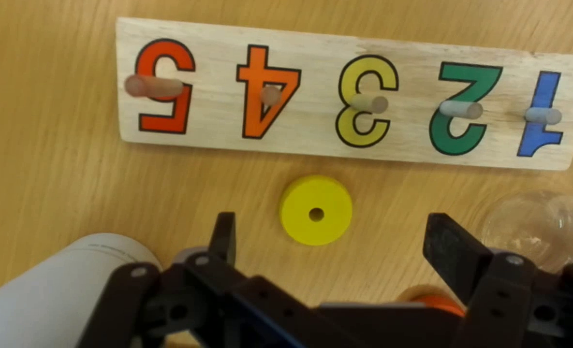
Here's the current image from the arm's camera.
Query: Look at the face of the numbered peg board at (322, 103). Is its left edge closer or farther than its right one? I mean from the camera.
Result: Closer
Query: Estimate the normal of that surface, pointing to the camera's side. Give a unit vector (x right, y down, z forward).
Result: x=0.09, y=0.26, z=-0.96
